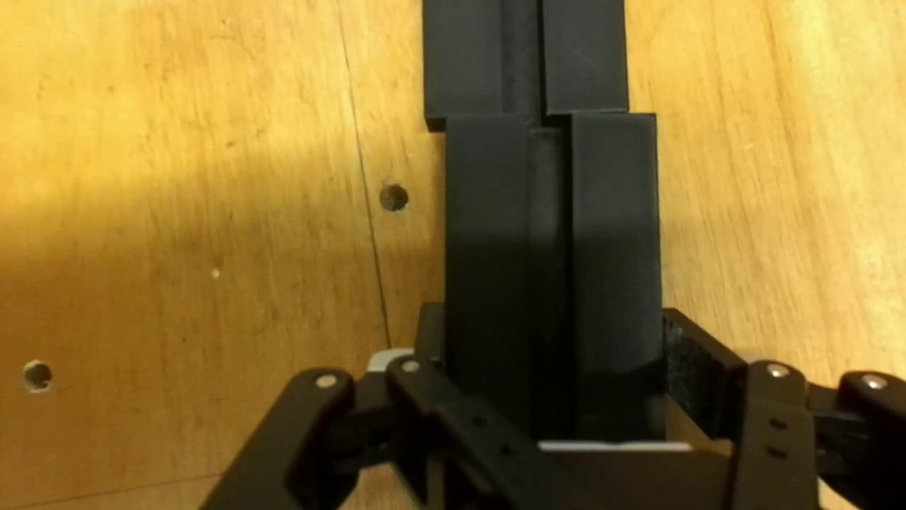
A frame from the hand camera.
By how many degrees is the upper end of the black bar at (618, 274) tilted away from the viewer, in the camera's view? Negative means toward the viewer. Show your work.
Ends: upper (615, 111); lower (621, 441)
Axis, lower to upper (right, down, forward): x=0.00, y=-1.00, z=0.07
Result: 2

